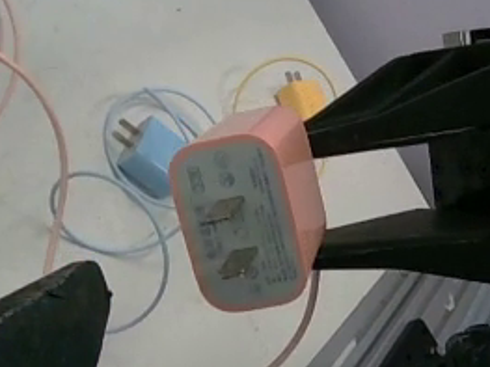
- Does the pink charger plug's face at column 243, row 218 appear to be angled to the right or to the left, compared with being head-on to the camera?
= to the left
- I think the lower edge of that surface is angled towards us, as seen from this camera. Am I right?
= no
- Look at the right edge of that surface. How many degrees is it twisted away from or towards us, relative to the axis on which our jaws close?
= 1° towards us
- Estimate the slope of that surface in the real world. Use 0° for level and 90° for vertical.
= 63°
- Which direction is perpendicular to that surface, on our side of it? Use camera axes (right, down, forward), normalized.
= [-0.14, 0.25, -0.96]
